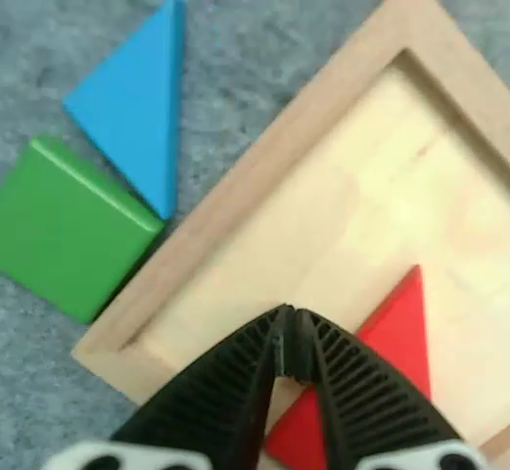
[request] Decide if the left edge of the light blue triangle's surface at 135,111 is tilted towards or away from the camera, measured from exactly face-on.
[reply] Away.
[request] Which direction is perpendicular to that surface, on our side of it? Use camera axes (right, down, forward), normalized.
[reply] x=-0.14, y=0.32, z=-0.94
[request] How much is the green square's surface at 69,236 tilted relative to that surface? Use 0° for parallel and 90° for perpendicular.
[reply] 1°.
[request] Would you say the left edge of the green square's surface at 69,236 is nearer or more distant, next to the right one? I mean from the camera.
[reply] More distant.
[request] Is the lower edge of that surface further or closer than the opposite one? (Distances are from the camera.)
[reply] Further.
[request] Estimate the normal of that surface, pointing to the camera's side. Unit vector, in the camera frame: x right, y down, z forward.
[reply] x=-0.15, y=0.33, z=-0.93
